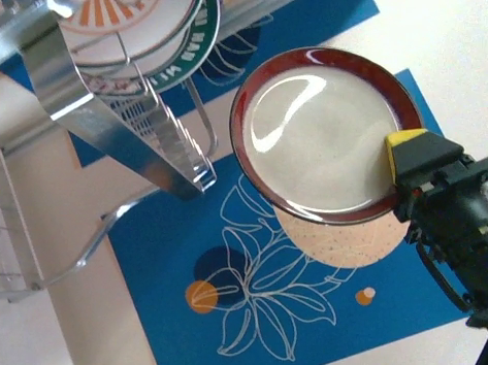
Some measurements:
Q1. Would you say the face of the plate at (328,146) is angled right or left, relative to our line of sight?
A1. Right.

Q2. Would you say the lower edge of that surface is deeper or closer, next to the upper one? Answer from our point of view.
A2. Closer.

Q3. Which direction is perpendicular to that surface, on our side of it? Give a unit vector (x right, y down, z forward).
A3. x=0.18, y=-0.39, z=-0.90

